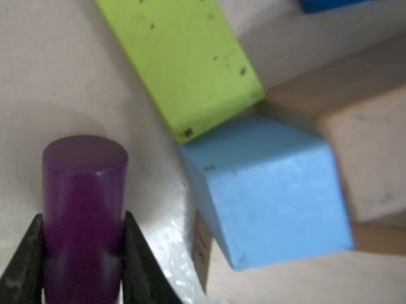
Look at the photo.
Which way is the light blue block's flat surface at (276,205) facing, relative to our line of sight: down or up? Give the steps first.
Normal (right, down, forward): [0.33, 0.37, -0.87]
Result: Down.

